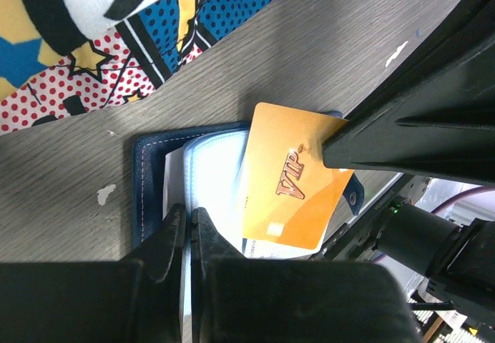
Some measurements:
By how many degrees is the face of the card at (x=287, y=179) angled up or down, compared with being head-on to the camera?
down by 33°
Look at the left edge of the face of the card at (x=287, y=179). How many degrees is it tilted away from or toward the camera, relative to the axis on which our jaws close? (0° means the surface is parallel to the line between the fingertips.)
away from the camera by 7°
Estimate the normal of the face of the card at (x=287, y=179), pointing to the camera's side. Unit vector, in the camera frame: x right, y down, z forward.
(0.02, 0.52, -0.85)
